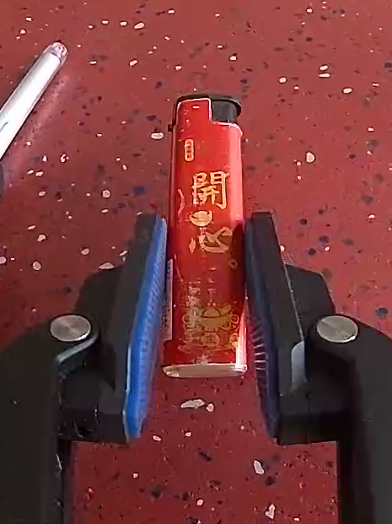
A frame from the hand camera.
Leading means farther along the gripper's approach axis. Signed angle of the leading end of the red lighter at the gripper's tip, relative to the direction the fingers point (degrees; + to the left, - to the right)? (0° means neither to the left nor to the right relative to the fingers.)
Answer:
1
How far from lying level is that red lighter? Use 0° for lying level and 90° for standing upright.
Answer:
3°
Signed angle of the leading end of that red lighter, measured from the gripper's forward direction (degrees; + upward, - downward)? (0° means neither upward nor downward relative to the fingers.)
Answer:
35
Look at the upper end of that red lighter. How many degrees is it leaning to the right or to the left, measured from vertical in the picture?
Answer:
1° to the left
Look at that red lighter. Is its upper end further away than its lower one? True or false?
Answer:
True
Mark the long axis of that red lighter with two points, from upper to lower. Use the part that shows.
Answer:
(x=203, y=93) and (x=207, y=378)
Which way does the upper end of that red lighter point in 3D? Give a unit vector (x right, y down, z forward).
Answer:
x=0.00, y=-0.93, z=0.37
